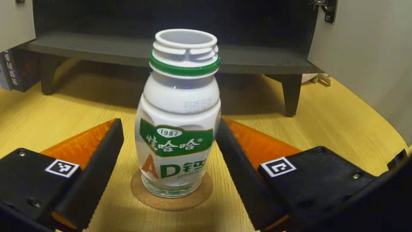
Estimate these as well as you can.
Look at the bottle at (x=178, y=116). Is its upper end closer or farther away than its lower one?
closer
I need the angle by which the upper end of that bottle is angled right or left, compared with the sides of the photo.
6 degrees right
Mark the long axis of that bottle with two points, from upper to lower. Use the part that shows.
(x=186, y=29) and (x=168, y=200)
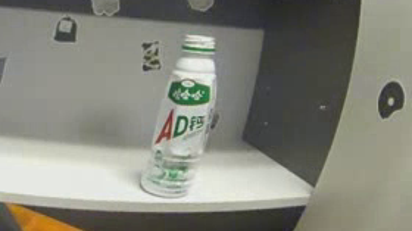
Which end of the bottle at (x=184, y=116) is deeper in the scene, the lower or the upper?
lower
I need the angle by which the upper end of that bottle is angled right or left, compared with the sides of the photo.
14 degrees right
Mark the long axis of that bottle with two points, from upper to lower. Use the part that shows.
(x=199, y=35) and (x=161, y=196)
